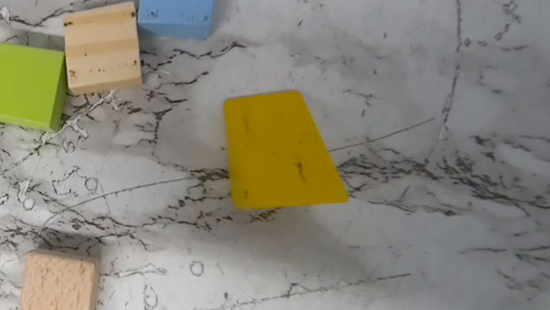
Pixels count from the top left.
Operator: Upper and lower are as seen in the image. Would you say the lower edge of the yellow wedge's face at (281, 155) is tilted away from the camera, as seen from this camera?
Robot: Nope
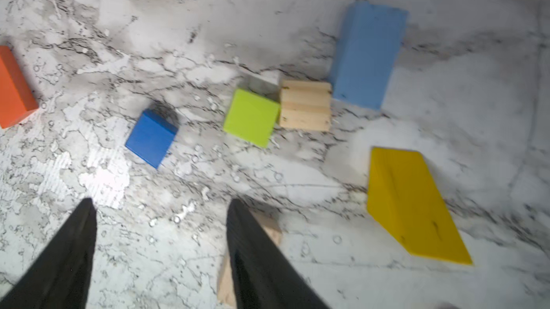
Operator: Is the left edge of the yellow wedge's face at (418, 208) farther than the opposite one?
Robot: Nope
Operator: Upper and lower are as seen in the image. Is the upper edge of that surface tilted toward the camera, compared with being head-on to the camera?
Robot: Nope
